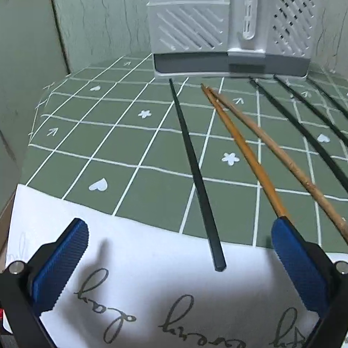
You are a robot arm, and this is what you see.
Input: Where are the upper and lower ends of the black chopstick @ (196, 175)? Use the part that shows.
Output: (170, 79) and (221, 271)
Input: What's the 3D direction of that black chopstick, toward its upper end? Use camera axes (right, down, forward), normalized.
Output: (-0.13, -0.74, 0.66)
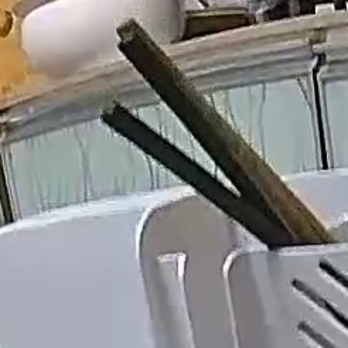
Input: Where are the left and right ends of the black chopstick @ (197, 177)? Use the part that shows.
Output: (104, 110) and (287, 248)
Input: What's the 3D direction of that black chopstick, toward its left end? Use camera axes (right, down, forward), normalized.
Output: (-0.74, -0.61, -0.28)
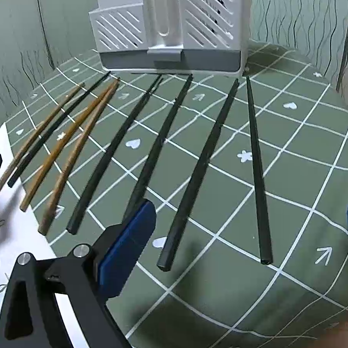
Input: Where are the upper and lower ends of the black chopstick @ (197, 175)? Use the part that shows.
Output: (238, 79) and (162, 270)
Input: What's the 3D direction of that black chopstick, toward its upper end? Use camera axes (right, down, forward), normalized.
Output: (0.37, -0.75, 0.55)
